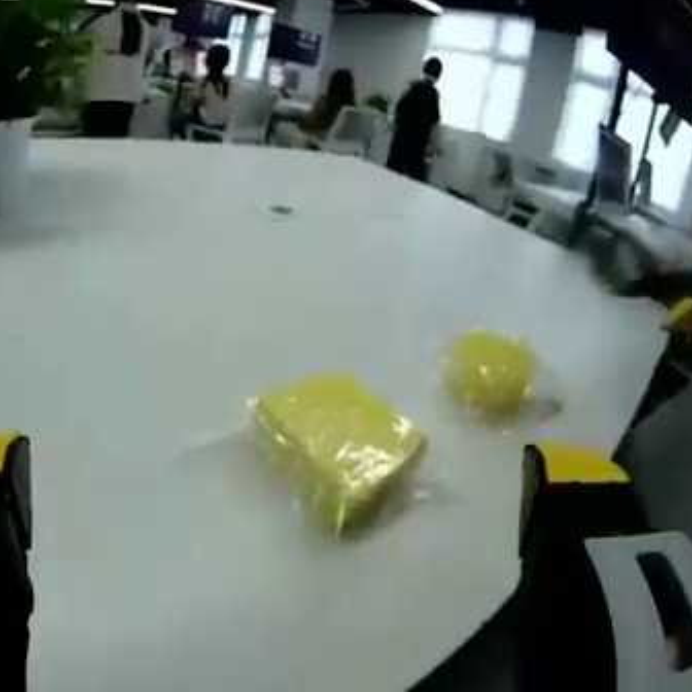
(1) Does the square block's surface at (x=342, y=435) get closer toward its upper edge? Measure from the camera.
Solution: No
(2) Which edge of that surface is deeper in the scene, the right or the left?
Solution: The right edge
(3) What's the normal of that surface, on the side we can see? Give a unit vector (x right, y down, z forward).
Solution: x=0.27, y=-0.79, z=-0.55
